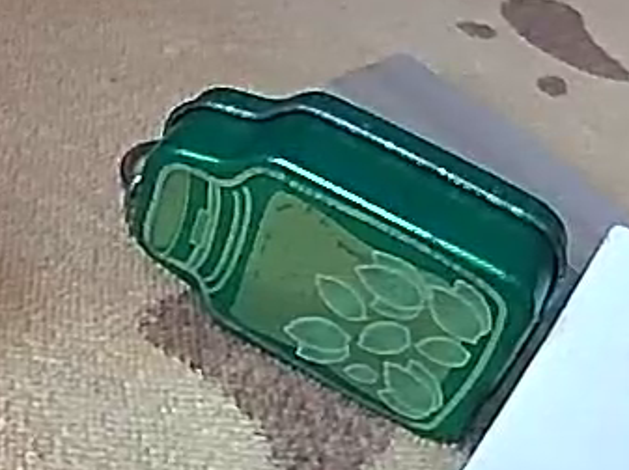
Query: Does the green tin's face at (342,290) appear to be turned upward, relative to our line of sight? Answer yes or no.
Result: No.
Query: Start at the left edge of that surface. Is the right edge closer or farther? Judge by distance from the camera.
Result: Closer.
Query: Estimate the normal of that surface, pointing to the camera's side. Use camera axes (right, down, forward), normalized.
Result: x=-0.38, y=0.56, z=-0.73
